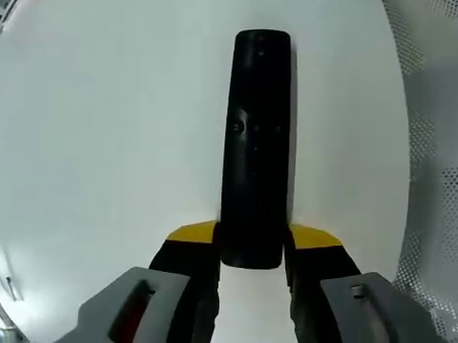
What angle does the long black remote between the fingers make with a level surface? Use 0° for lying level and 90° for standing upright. 2 degrees
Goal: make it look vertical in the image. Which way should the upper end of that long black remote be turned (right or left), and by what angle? turn it left by 4 degrees
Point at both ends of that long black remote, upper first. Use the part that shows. column 266, row 30 and column 249, row 268
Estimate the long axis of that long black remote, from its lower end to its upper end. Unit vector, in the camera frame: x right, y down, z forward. x=0.07, y=-0.99, z=-0.10
